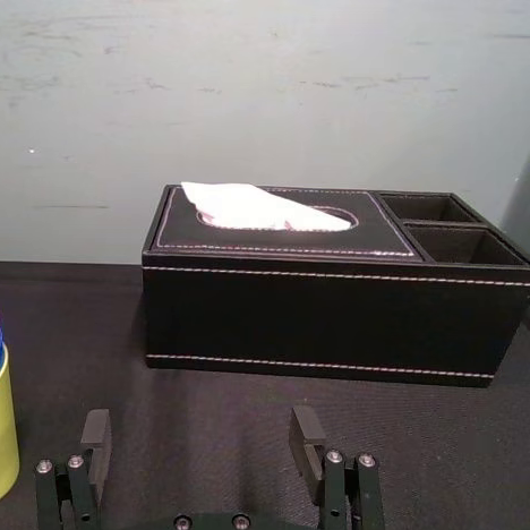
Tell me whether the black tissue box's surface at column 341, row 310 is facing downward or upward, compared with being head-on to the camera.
Down

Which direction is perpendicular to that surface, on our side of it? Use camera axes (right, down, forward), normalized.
(0.06, 0.51, -0.86)

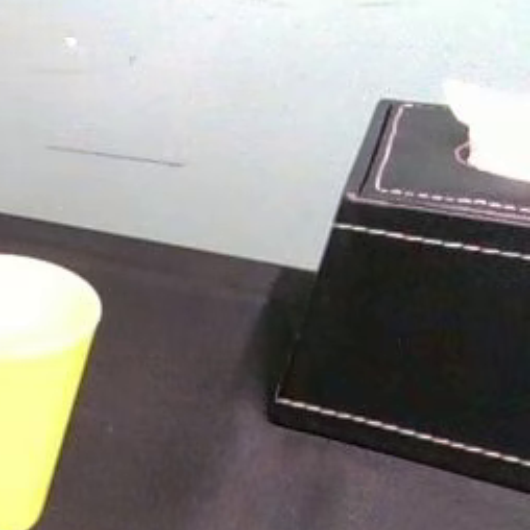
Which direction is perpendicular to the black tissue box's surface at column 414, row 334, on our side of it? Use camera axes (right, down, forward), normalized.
(-0.16, 0.40, -0.90)

